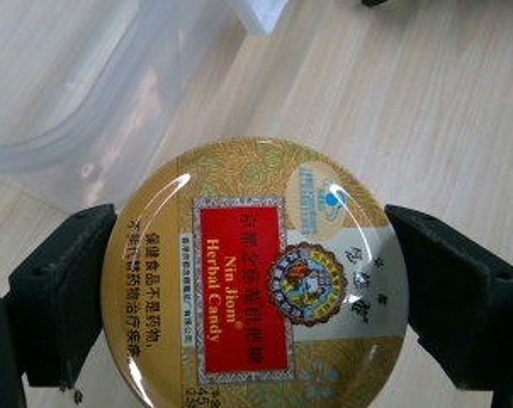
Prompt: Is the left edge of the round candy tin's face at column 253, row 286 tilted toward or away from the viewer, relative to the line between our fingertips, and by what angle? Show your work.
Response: Normal (right, down, forward): x=0.14, y=-0.16, z=-0.98
Line between the fingertips: x=0.99, y=0.00, z=0.11
Result: Toward the viewer by 2 degrees.

